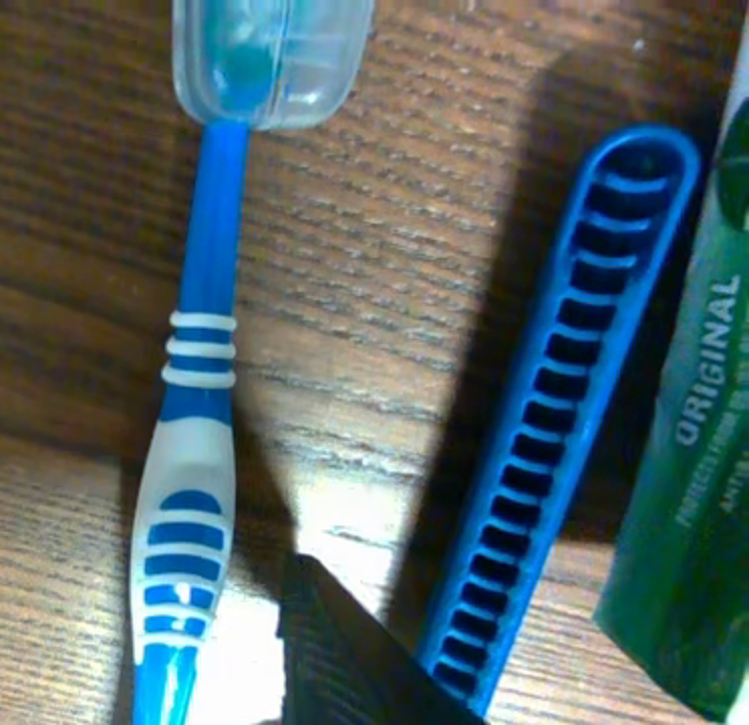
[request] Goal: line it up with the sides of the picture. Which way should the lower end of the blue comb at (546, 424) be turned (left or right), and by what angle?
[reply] Turn it 21 degrees right
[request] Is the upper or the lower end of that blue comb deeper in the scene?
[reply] Lower
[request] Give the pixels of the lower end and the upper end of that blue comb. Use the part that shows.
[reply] (443, 695) and (657, 126)
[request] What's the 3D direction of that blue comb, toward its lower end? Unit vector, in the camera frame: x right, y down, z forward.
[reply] [-0.26, 0.95, 0.16]
